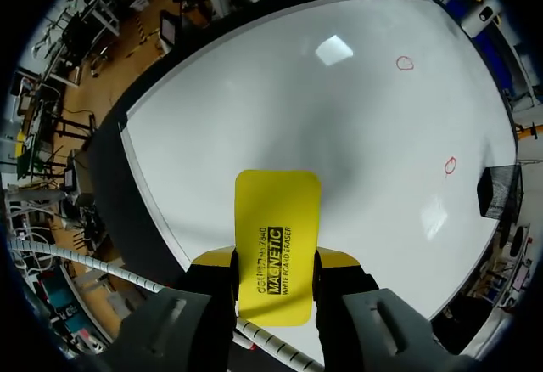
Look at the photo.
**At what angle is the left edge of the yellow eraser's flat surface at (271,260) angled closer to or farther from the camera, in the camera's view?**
0 degrees

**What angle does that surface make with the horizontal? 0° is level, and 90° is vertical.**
7 degrees

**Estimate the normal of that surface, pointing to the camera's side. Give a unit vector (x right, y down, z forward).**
x=0.00, y=-0.06, z=-1.00

